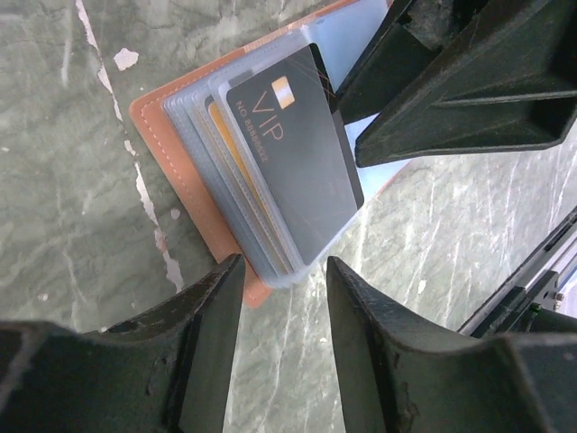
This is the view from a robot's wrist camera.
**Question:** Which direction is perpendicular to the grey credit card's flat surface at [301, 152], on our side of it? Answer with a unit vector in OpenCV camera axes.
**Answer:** x=0.67, y=0.11, z=-0.73

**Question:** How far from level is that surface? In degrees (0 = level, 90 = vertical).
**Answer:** 5°.

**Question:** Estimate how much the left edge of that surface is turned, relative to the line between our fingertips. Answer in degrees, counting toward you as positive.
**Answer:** 43

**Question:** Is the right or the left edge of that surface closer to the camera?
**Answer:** Left.

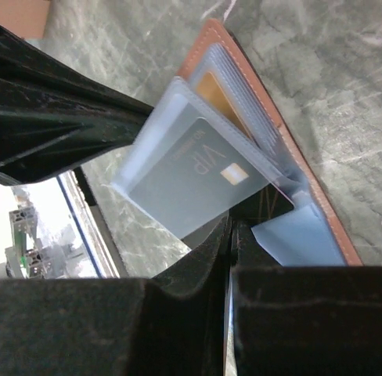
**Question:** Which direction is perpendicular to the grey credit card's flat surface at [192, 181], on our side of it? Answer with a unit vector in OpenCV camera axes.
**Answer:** x=-0.50, y=0.56, z=-0.66

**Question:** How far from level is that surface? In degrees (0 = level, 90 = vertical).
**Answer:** 27°.

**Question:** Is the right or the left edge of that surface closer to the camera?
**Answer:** Right.

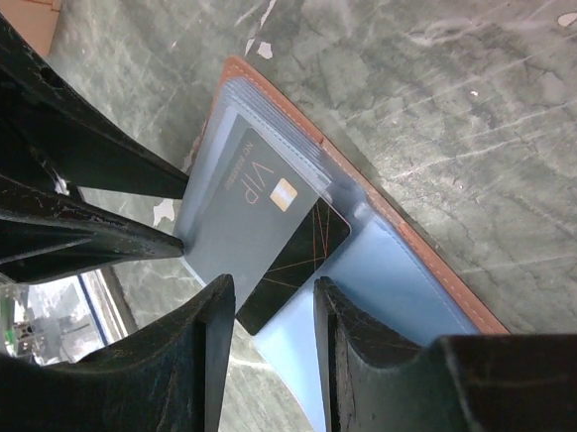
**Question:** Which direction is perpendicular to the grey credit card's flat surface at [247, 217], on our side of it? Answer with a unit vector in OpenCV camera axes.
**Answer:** x=-0.63, y=0.23, z=-0.74

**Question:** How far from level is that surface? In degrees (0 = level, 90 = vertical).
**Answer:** 6°.

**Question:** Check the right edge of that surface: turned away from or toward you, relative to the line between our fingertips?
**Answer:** Toward.

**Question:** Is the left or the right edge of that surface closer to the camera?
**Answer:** Right.

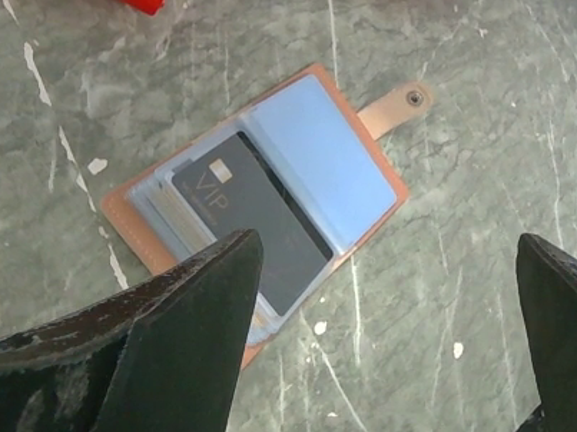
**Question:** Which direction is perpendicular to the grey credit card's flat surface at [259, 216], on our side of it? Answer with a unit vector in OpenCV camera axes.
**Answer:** x=0.58, y=-0.29, z=-0.76

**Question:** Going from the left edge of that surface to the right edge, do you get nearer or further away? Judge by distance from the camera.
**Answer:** Further away.

